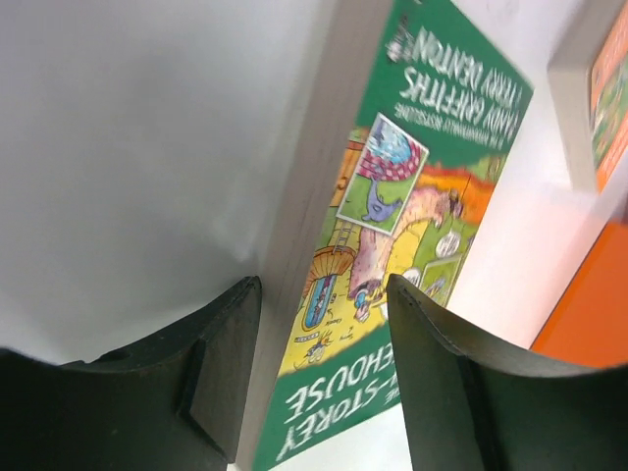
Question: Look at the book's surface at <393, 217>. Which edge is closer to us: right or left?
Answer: Left

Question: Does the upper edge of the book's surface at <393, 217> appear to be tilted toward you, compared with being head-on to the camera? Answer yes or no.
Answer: Yes

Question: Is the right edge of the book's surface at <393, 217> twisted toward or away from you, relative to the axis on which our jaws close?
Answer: Away

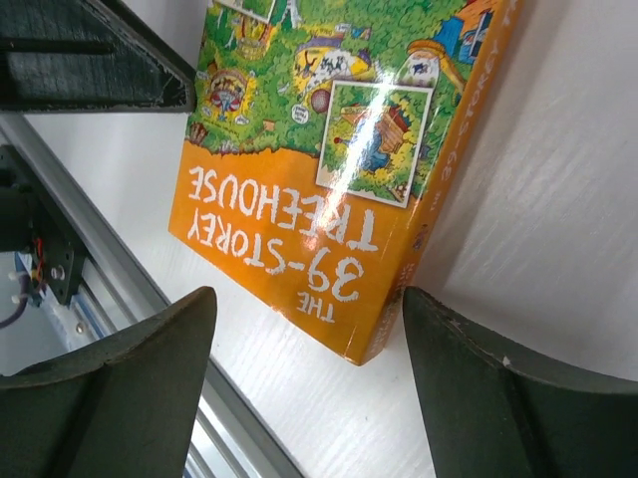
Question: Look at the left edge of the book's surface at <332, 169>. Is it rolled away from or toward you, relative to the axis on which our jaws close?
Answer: Away

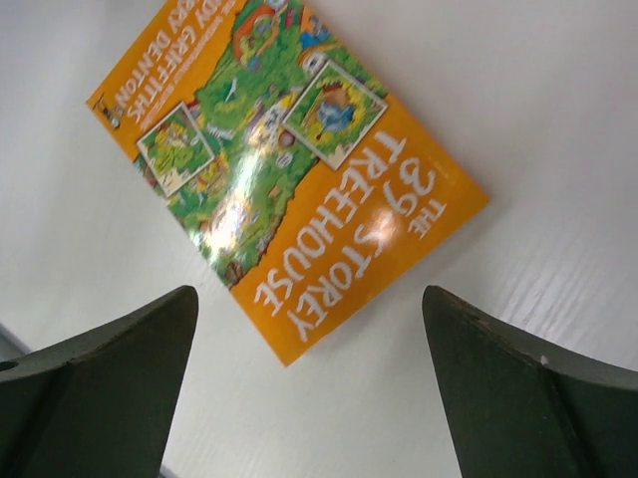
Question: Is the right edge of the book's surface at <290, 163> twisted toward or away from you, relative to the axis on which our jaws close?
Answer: Toward

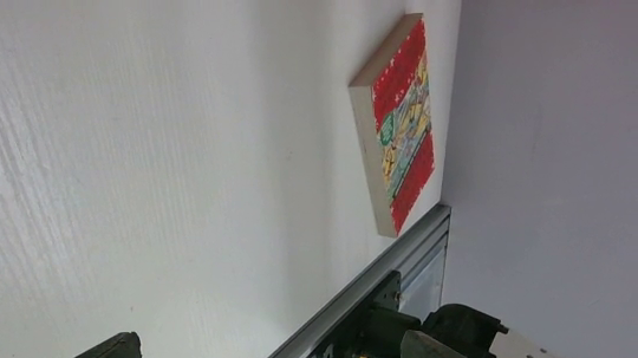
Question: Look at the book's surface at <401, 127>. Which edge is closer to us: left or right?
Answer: Left

